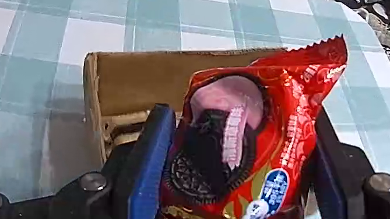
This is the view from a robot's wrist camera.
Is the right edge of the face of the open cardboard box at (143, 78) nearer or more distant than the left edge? More distant.
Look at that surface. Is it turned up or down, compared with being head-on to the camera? Down.
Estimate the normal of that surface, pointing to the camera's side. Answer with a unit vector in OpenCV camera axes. x=0.23, y=0.76, z=-0.60
